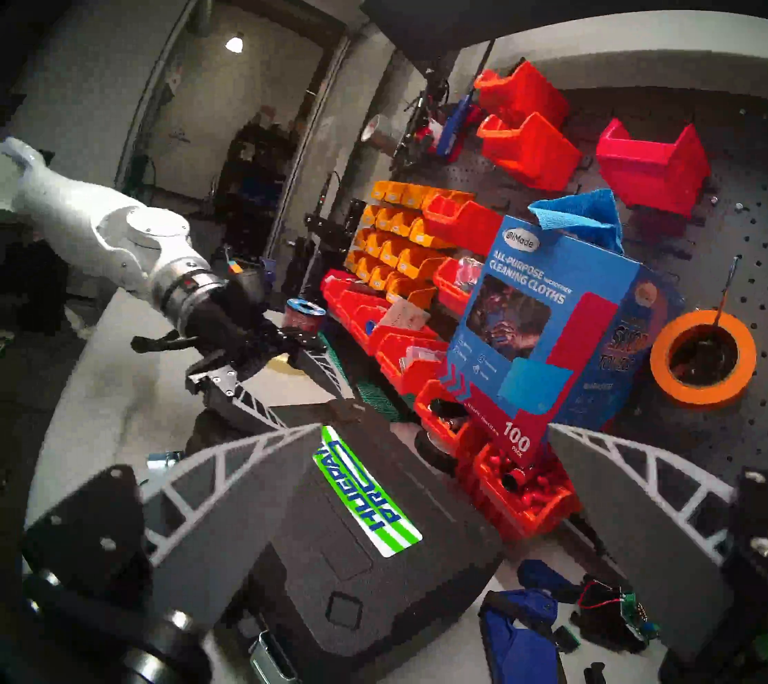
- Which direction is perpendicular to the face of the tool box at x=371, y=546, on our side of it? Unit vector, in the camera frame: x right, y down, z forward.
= [0.35, -0.88, -0.33]
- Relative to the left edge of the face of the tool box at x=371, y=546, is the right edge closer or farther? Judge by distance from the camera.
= farther
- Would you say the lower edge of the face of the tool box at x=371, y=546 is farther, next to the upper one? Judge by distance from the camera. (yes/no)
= no
